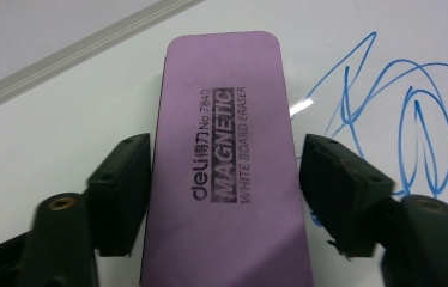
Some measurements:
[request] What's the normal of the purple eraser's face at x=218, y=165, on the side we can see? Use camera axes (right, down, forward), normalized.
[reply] x=0.01, y=-0.42, z=-0.91
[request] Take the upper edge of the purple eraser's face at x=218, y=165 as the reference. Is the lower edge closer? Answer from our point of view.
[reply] Yes.
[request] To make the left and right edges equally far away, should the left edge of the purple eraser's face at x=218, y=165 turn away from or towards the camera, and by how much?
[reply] 0 degrees.
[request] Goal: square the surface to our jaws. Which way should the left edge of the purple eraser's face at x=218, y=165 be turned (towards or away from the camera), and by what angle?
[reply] Turn it towards the camera by 4 degrees.
